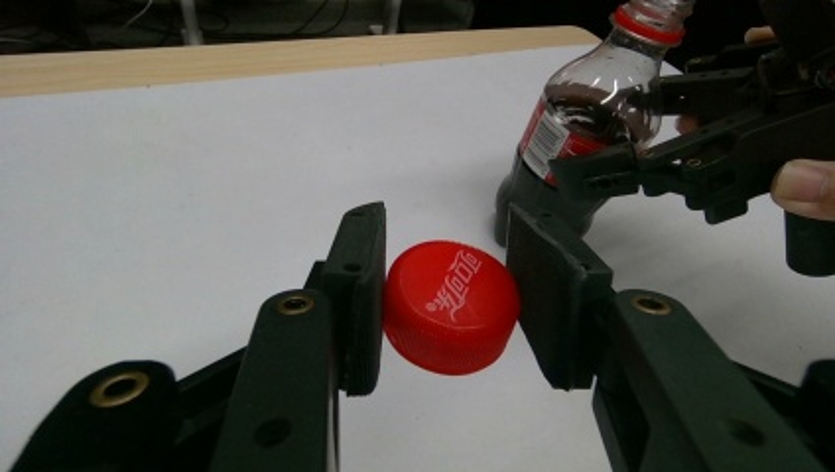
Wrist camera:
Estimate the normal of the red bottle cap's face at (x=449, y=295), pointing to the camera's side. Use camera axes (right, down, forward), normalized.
[0.15, -0.72, -0.68]

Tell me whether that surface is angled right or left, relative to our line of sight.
Right.

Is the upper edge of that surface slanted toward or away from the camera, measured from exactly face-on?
Away.

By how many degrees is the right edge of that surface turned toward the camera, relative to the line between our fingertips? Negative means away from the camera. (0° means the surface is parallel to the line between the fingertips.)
-8

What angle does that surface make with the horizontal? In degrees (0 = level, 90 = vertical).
7°.

